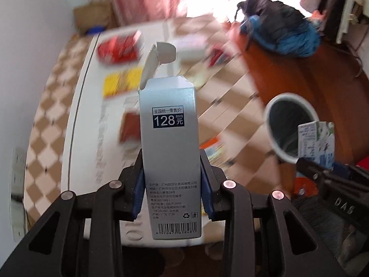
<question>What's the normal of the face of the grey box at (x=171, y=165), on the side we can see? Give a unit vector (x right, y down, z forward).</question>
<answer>[0.03, 0.09, -1.00]</answer>
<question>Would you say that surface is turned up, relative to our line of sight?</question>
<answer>No</answer>
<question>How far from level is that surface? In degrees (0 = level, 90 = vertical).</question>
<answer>24°</answer>
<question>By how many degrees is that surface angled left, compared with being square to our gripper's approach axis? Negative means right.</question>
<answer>4</answer>
